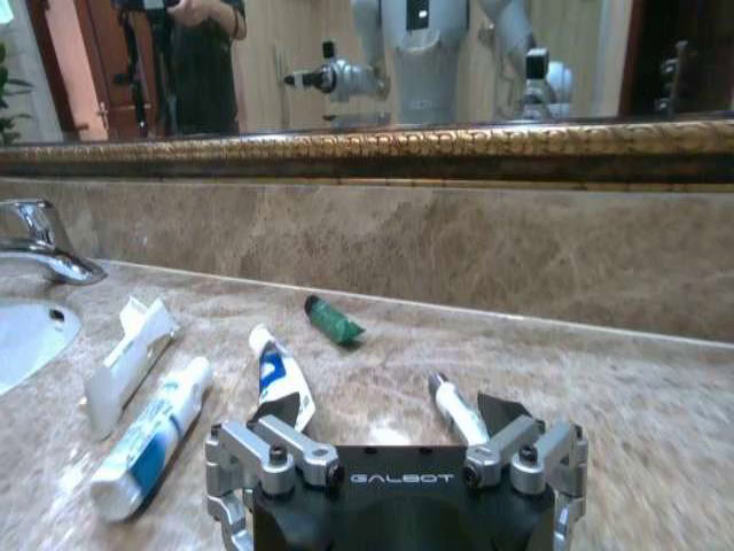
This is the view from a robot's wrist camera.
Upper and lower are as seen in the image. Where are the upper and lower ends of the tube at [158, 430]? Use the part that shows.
[206, 358] and [101, 515]
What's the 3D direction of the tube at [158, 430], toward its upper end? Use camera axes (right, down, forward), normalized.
x=0.08, y=-0.37, z=0.92
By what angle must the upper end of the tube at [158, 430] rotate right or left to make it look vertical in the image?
turn it left by 34 deg
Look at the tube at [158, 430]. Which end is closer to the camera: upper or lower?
the lower end
